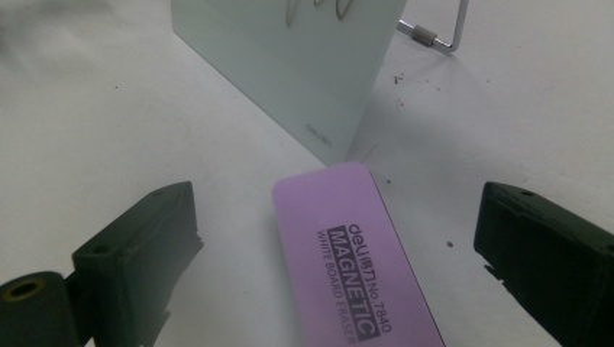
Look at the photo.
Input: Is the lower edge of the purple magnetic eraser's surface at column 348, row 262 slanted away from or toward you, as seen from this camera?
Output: toward me
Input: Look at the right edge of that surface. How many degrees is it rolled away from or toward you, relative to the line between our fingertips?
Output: 6 degrees toward me
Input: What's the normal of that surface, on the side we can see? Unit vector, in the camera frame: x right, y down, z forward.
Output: x=-0.10, y=-0.54, z=-0.84
